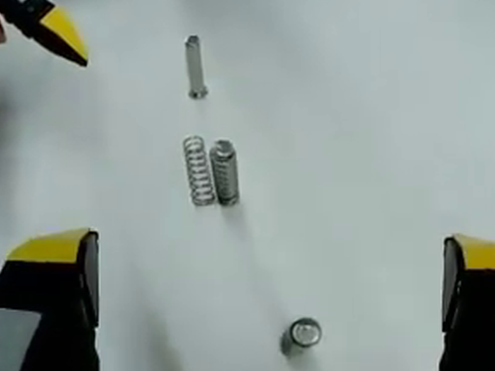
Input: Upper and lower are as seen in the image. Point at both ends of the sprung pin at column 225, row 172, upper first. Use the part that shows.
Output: column 220, row 140 and column 230, row 205
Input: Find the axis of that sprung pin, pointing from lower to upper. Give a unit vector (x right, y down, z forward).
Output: x=-0.04, y=-0.55, z=-0.83
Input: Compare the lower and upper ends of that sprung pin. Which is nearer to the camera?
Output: The upper end.
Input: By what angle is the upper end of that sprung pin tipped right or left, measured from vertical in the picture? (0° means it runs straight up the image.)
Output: Left by 8°.
